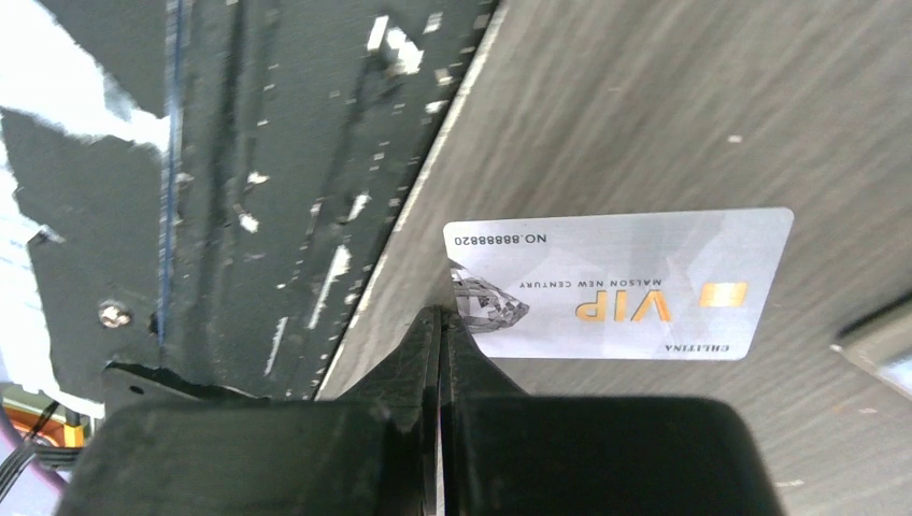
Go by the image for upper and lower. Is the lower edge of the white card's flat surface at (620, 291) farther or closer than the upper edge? Farther
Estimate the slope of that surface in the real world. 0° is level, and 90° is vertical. 0°
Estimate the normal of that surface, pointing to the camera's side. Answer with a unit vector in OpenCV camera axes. (-0.14, 0.61, -0.78)
